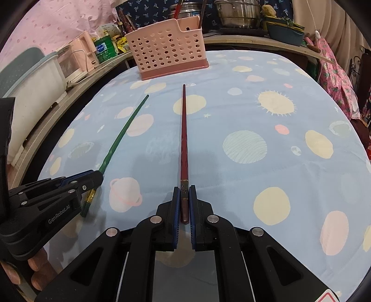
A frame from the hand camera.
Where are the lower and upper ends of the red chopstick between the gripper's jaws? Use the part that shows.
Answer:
(185, 224) and (183, 84)
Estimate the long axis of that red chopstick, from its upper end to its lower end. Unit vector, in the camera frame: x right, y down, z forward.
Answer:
(0.01, 0.76, -0.65)
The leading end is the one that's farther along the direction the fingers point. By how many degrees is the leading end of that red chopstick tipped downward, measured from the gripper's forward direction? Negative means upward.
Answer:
-37
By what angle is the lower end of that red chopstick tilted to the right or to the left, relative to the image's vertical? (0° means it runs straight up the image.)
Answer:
1° to the right
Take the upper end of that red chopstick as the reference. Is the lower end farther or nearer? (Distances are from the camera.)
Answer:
nearer
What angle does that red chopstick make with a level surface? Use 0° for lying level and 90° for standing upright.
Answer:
1°
